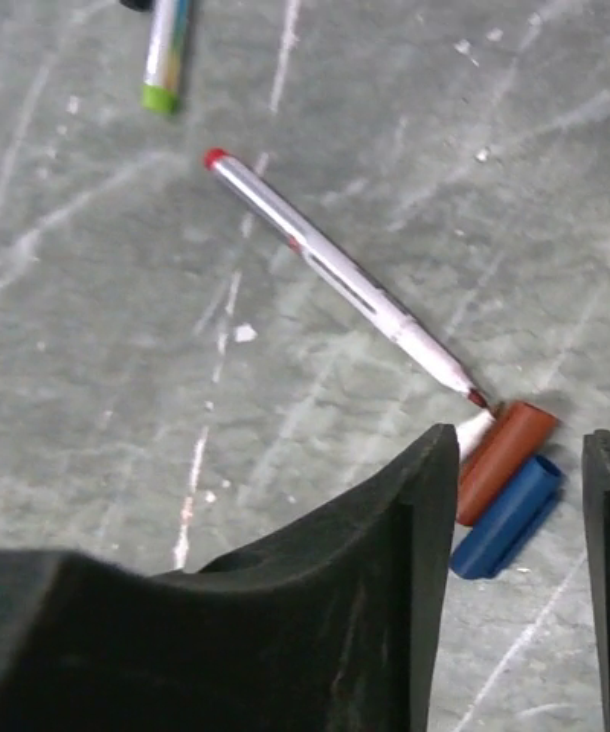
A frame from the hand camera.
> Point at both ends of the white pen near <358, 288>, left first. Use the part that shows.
<209, 150> and <488, 408>
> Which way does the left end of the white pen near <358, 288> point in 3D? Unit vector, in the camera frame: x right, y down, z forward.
[-0.59, -0.63, 0.50]
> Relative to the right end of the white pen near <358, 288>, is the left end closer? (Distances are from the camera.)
no
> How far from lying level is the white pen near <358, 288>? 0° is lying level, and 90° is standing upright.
0°
